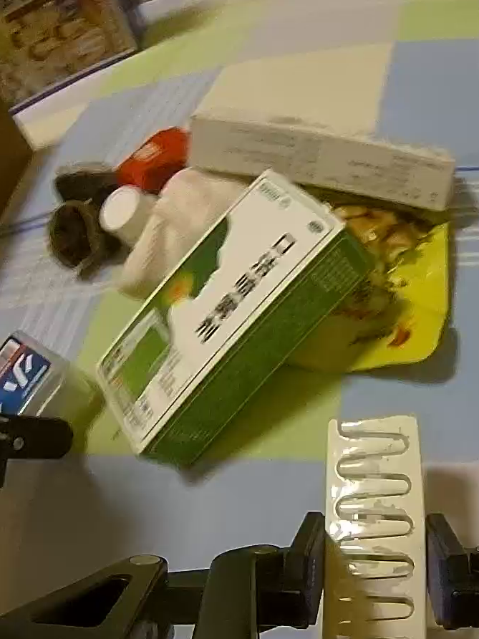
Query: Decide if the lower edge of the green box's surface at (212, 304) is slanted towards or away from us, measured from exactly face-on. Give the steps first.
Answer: Normal (right, down, forward): (-0.56, -0.39, -0.73)
Result: Towards us
